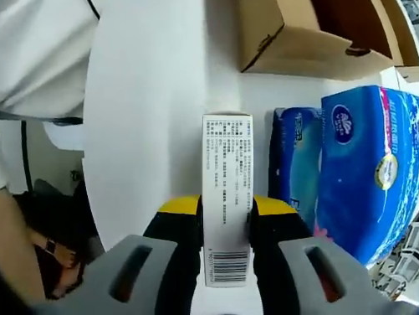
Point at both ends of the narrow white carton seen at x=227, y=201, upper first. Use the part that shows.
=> x=225, y=113 and x=227, y=287
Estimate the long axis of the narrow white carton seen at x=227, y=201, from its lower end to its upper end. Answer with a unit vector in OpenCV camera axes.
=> x=-0.01, y=-1.00, z=-0.07
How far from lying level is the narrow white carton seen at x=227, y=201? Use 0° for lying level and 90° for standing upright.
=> 5°
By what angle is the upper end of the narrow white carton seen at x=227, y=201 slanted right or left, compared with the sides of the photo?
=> 1° left
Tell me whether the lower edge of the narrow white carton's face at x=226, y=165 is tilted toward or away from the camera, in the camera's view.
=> away
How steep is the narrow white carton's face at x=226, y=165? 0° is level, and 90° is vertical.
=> 7°
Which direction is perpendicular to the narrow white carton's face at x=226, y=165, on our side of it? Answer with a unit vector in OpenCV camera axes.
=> x=-0.01, y=0.11, z=-0.99
